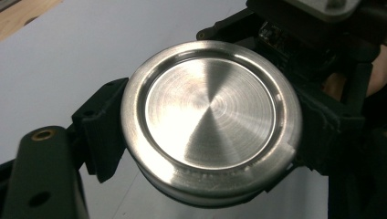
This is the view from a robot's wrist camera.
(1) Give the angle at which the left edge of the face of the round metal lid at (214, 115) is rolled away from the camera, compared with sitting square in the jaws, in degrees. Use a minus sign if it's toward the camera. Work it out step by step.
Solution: Normal (right, down, forward): [-0.02, -0.44, -0.90]
Line between the fingertips: [1.00, 0.00, 0.00]
Result: 1
